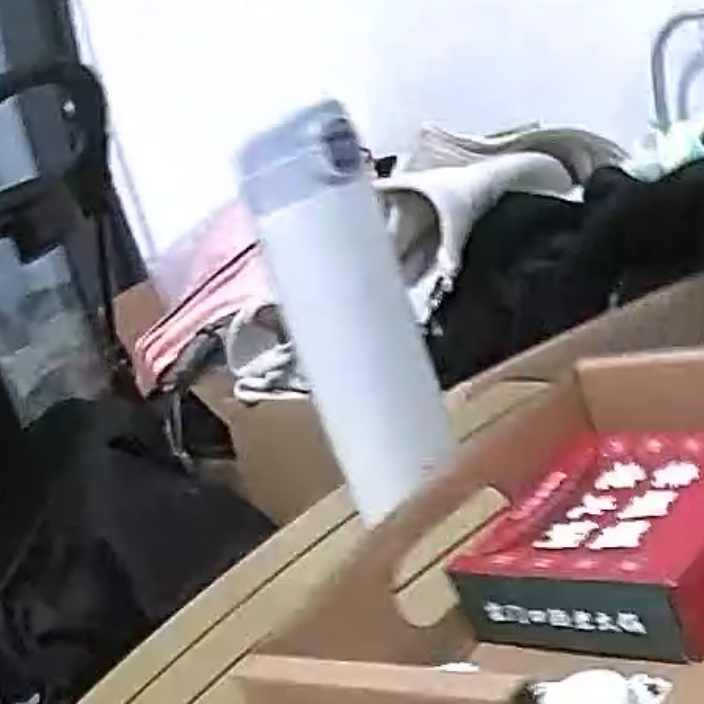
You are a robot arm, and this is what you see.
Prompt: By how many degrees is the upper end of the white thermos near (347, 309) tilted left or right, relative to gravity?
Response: Right by 2°

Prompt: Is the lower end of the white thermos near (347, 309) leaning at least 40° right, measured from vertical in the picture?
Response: No

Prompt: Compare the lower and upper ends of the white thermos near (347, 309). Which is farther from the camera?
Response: Lower

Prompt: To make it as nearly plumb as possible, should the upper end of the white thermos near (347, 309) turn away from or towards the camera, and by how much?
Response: Turn it away from the camera by 1°

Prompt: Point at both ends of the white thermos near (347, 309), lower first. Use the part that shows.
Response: (414, 506) and (292, 111)

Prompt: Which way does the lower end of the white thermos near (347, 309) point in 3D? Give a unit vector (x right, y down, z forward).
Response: (0.35, 0.91, 0.21)

